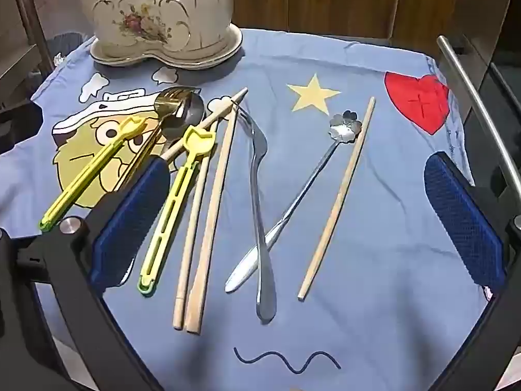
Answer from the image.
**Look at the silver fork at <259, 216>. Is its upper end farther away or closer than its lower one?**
farther away

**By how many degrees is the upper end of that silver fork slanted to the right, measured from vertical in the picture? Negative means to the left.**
-3

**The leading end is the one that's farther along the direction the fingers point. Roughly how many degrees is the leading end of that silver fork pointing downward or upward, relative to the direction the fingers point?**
up by 19 deg

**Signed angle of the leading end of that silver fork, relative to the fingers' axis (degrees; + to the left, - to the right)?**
7

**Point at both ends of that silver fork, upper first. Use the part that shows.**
<255, 106> and <267, 323>

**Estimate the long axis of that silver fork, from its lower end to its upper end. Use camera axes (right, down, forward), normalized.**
[-0.04, -0.83, 0.55]

